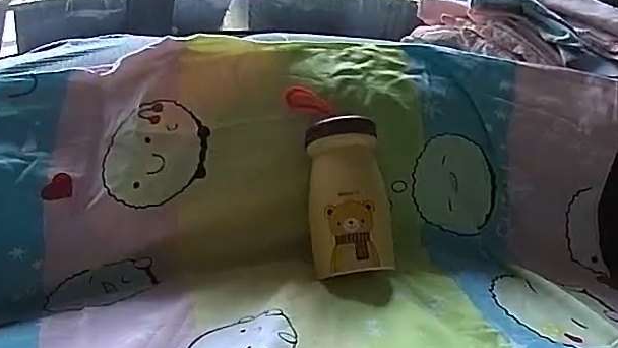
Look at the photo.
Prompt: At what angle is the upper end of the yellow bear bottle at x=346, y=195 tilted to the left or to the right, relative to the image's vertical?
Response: Left by 5°.

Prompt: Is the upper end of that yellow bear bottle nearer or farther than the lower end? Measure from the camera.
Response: Farther.

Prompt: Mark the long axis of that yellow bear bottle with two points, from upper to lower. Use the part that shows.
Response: x=341, y=114 and x=354, y=277

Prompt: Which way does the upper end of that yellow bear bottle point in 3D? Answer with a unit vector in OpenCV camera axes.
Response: (-0.09, -0.93, 0.35)

